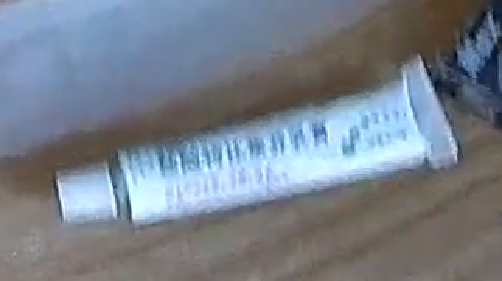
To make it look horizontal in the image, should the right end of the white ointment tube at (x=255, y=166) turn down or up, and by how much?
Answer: Turn it 13 degrees down
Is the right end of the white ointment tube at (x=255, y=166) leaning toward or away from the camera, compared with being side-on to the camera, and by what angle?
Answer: 8 degrees away from the camera
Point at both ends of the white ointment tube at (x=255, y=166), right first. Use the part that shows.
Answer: (x=452, y=114) and (x=55, y=202)
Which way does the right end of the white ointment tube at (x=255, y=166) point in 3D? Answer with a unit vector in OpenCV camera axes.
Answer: [0.97, -0.21, 0.14]
